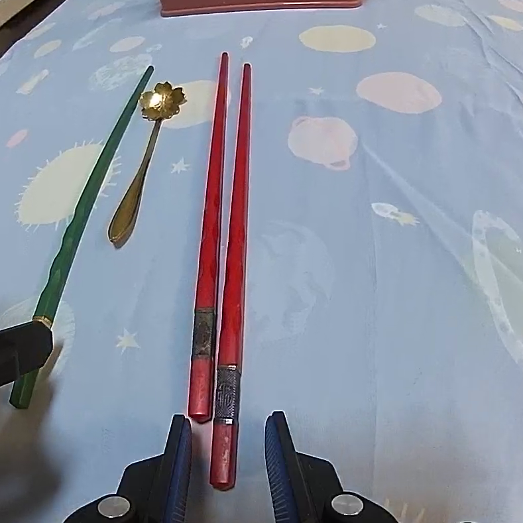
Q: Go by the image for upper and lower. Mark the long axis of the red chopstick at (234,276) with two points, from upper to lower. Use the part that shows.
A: (247,63) and (220,490)
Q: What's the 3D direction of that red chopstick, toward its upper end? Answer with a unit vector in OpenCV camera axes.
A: x=0.02, y=-0.81, z=0.58
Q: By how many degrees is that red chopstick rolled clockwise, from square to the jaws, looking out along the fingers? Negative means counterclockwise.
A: 5
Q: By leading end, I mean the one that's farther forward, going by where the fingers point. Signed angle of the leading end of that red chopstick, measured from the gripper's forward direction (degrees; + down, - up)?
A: -49
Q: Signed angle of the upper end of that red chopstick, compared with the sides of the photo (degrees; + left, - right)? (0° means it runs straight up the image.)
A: -4
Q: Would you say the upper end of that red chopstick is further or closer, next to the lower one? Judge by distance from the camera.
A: Further.
